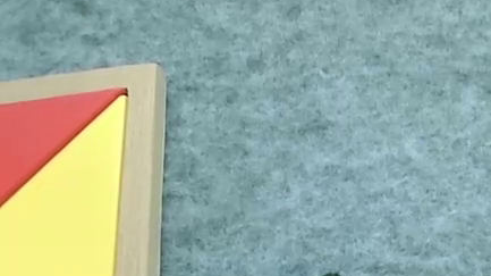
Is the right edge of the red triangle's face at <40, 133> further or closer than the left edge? closer
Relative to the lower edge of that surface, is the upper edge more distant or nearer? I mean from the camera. more distant
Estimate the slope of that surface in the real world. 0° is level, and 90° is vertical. 1 degree
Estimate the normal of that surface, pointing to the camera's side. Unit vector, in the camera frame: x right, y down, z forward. x=-0.27, y=-0.47, z=-0.84
